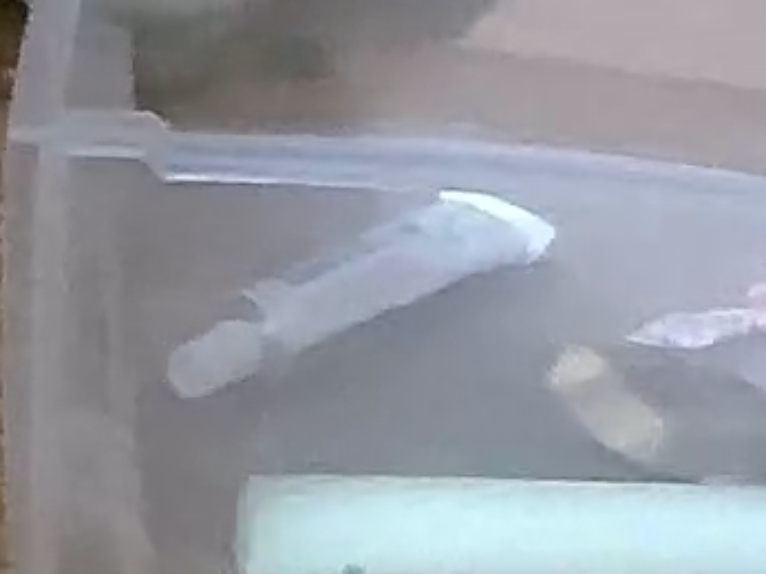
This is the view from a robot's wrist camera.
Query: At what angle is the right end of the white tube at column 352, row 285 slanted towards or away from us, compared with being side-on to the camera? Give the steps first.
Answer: Ends: right column 541, row 198; left column 166, row 379
Axis, left to right (right, down, forward): (0.89, -0.43, -0.15)
Result: 10° towards us
